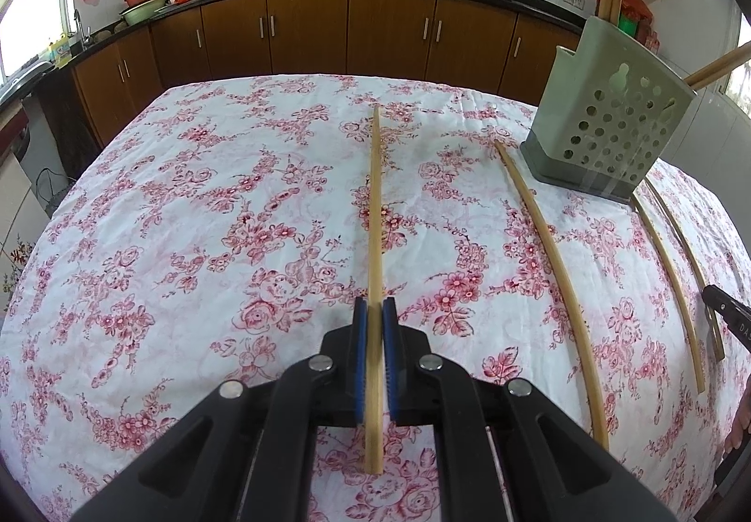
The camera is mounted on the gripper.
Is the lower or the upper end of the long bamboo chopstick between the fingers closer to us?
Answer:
lower
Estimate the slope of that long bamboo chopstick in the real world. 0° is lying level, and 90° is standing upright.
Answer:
1°
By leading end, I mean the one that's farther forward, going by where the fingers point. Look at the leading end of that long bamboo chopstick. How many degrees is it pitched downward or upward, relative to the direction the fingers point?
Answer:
35° up
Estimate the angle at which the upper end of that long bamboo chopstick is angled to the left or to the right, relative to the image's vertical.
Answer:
0°
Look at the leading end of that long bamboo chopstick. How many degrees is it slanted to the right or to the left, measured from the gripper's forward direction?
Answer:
1° right
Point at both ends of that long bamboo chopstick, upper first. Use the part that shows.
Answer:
(x=375, y=105) and (x=374, y=473)
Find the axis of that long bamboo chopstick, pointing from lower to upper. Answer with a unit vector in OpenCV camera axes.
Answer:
[0.00, -0.82, 0.57]
